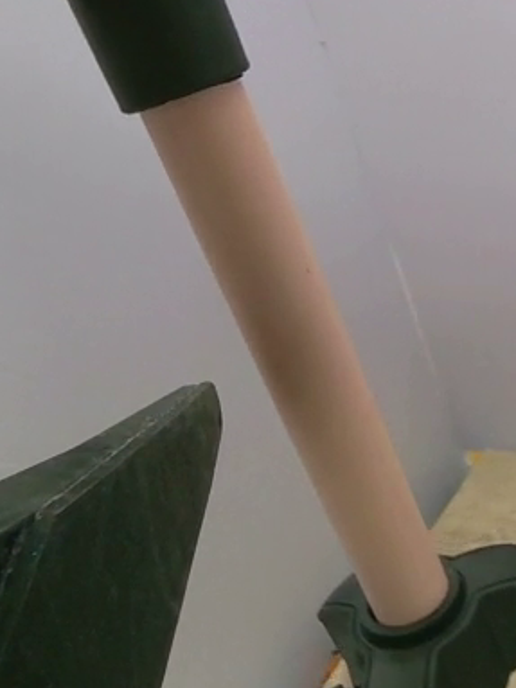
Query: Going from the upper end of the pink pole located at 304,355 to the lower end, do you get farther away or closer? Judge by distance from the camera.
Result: Farther away.
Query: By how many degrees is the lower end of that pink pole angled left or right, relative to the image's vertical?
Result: Right by 23°.
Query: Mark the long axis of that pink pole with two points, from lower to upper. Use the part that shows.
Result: 419,619 and 192,94
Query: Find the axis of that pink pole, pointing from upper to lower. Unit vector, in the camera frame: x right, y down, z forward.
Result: [0.39, 0.85, 0.35]
